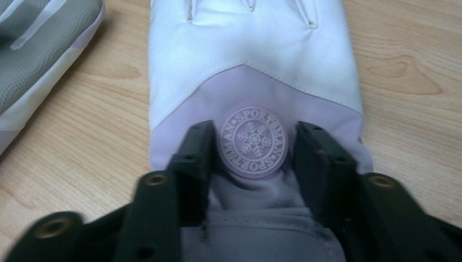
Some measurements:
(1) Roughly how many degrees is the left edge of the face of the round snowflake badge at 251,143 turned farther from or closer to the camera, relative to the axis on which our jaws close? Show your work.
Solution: Normal (right, down, forward): x=-0.04, y=-0.06, z=-1.00
Line between the fingertips: x=1.00, y=0.01, z=0.01
Result: Farther by 3 degrees
